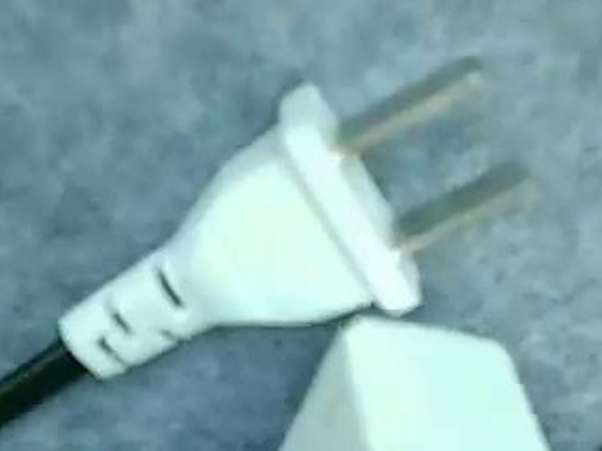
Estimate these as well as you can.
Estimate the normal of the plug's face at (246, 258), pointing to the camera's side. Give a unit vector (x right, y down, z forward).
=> x=-0.03, y=0.51, z=-0.86
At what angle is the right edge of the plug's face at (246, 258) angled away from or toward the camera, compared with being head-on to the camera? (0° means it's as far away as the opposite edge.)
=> 5 degrees toward the camera
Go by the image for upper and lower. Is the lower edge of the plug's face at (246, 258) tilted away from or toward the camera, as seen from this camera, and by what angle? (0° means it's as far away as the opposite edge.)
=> 33 degrees away from the camera
